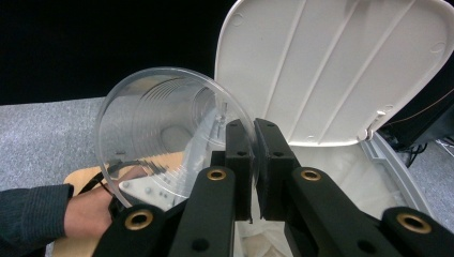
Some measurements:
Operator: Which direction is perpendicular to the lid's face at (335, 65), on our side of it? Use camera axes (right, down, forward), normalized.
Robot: [-0.03, 0.74, -0.67]
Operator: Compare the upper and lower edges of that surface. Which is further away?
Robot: Lower.
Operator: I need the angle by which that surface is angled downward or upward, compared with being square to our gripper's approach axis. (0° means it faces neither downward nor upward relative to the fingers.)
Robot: Down by 30°.
